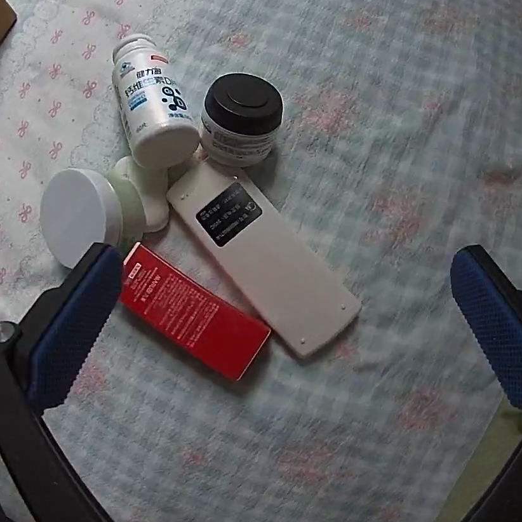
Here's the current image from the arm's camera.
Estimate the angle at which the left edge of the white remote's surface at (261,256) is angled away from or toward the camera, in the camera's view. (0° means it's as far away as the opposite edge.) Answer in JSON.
{"direction": "away", "degrees": 2}

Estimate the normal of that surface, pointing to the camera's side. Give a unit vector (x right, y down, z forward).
[-0.03, 0.02, -1.00]

